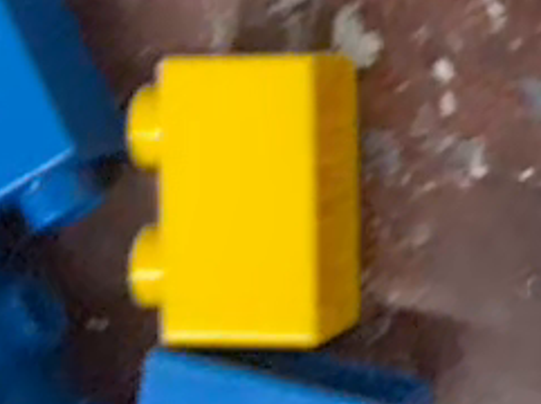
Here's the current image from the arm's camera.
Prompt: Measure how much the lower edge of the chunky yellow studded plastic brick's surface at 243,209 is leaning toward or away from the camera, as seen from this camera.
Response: Away by 6°

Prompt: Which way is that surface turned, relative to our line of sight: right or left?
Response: Left

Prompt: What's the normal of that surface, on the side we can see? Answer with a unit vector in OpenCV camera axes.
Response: (-0.37, 0.09, -0.93)

